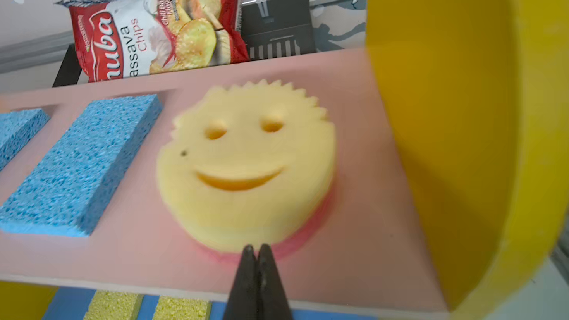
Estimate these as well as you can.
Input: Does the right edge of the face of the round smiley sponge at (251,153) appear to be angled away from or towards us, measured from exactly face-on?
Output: towards us
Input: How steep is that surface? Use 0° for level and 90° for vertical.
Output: 3 deg
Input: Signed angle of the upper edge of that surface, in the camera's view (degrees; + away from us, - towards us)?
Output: 37
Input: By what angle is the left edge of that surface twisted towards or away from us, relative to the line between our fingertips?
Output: away from us by 12 deg
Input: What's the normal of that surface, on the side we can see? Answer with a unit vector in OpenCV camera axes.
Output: [-0.12, -0.57, -0.81]
